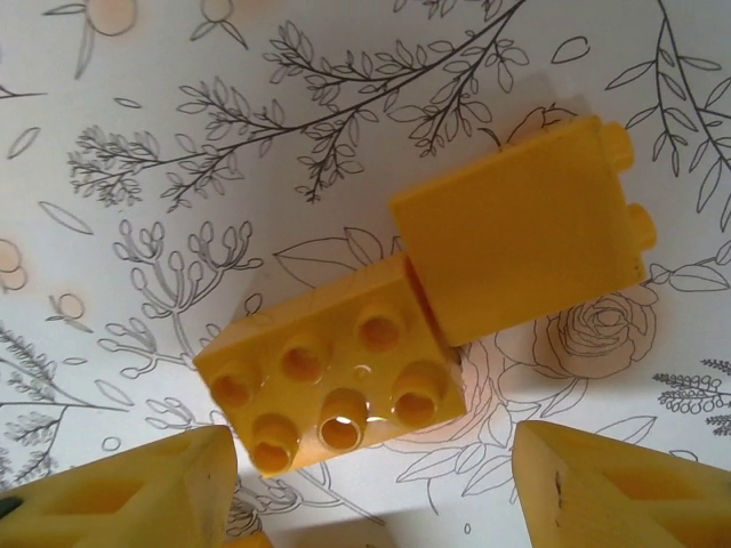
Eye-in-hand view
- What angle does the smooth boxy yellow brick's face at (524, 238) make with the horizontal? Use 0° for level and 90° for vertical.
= 1°.
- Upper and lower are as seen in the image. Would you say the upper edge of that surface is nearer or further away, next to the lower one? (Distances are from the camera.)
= Nearer.
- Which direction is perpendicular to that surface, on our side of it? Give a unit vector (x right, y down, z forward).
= (-0.12, 0.32, -0.94)
